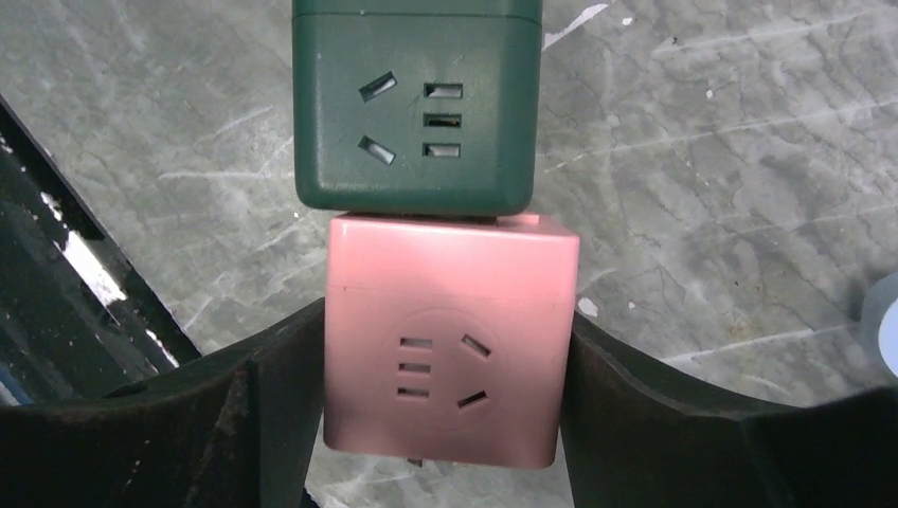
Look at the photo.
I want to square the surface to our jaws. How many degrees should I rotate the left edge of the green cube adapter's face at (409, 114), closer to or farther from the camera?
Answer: turn it 2 degrees closer to the camera
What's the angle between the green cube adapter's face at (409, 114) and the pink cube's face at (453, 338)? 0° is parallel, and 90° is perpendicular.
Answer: 4 degrees
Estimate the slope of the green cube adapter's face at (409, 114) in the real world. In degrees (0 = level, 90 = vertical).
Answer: 6 degrees
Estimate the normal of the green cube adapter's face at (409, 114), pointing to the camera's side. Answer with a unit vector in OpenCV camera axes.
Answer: x=-0.06, y=0.08, z=-0.99
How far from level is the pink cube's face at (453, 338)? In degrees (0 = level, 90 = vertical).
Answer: 2 degrees
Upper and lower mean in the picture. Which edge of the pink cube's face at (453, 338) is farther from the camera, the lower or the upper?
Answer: lower
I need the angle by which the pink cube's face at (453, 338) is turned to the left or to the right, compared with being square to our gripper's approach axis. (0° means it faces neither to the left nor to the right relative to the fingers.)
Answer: 3 degrees left
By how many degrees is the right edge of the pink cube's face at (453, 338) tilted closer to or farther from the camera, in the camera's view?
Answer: 3 degrees closer
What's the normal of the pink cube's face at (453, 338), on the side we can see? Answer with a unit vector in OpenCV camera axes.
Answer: x=-0.06, y=0.14, z=-0.99
